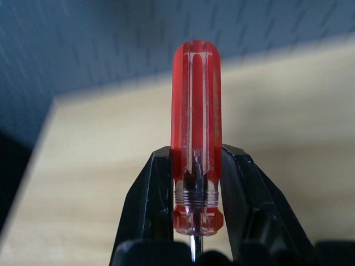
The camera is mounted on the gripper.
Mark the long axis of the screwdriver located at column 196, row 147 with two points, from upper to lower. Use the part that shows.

column 196, row 40 and column 195, row 261

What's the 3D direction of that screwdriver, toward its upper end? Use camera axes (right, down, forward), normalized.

[0.02, -0.97, 0.22]

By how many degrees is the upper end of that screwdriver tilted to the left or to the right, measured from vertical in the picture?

0 deg.

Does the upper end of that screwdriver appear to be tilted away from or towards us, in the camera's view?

Away.

